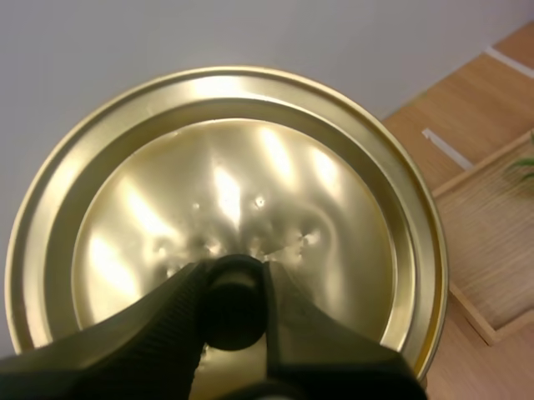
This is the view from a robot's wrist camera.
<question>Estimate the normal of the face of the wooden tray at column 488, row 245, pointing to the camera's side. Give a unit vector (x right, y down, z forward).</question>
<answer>[-0.33, -0.46, -0.83]</answer>
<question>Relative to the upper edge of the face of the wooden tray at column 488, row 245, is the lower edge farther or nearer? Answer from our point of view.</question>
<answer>Nearer</answer>
